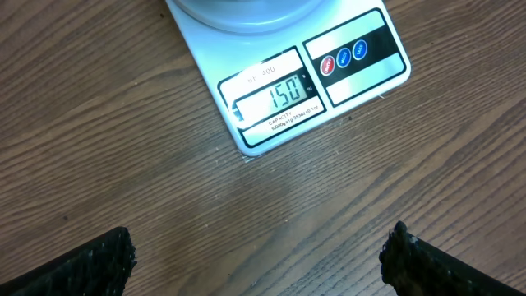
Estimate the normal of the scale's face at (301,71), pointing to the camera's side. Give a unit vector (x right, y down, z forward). x=0.04, y=0.00, z=-1.00
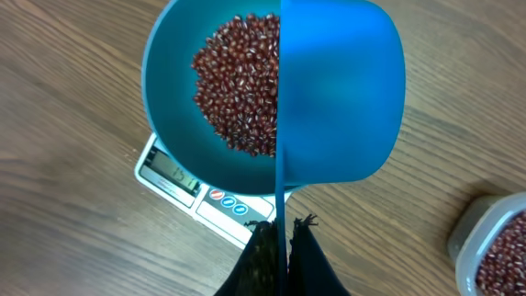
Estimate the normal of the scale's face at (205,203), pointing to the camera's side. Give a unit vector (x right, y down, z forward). x=-0.22, y=0.21, z=-0.95
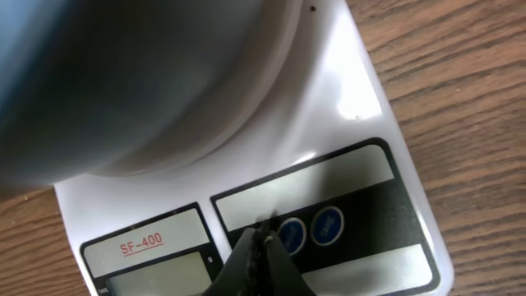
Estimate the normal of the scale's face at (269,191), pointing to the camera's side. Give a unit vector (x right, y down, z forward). x=-0.24, y=0.07, z=-0.97
